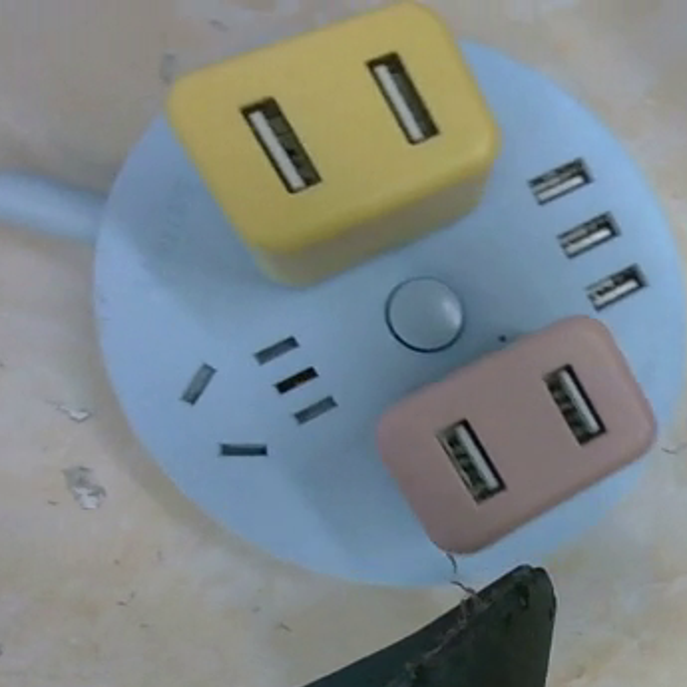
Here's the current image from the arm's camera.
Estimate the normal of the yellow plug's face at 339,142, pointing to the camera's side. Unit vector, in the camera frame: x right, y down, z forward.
x=-0.04, y=-0.03, z=-1.00
